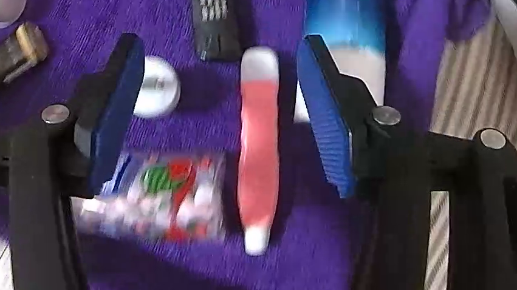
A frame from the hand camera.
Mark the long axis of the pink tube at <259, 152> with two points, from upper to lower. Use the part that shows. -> <259, 47> and <256, 255>
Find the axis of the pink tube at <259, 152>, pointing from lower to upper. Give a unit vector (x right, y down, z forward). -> [0.00, -1.00, 0.02]
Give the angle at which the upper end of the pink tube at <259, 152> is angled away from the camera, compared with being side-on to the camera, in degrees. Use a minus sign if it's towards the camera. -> 0
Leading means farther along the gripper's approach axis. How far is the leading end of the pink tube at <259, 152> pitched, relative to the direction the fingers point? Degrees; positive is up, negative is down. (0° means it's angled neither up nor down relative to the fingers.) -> 44
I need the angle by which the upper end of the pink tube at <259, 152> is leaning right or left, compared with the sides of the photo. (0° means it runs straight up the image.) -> 1° right.
